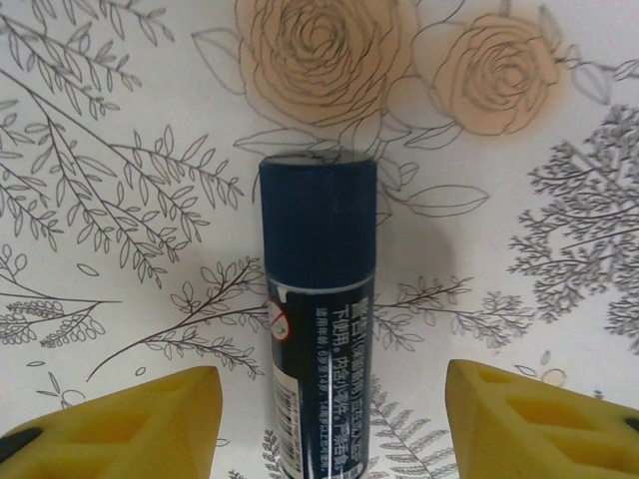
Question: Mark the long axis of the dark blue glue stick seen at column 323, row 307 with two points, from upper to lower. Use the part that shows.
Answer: column 322, row 156 and column 323, row 478

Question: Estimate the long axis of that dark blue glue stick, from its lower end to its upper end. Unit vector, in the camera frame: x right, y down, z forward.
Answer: [-0.01, -0.95, -0.30]

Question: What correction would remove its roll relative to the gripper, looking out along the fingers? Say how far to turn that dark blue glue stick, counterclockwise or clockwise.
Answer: Turn it 1° CCW.

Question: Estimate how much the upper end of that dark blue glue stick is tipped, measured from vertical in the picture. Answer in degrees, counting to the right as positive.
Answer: 0

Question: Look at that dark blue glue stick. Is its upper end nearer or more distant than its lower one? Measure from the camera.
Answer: Nearer.

